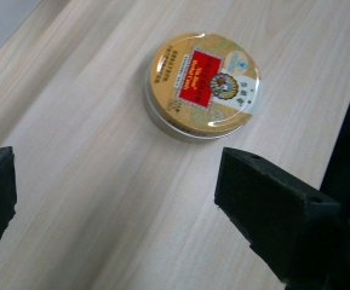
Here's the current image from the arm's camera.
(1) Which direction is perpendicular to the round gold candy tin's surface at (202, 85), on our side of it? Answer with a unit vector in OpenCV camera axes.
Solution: (0.31, -0.28, -0.91)
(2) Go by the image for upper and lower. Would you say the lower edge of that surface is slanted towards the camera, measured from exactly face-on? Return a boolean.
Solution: true
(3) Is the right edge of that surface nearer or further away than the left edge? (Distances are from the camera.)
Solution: further away
